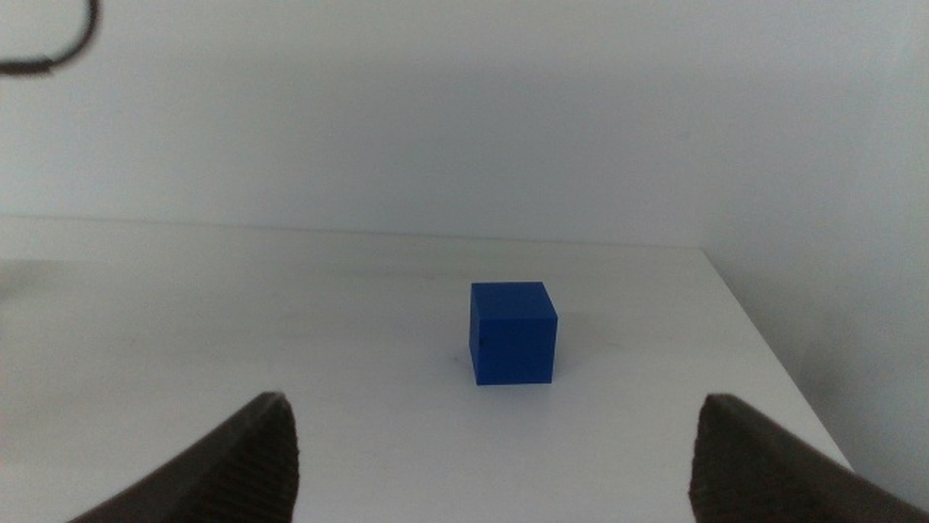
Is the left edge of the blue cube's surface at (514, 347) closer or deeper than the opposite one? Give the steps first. Normal (right, down, forward): (0.09, 0.47, -0.88)
Result: Closer.
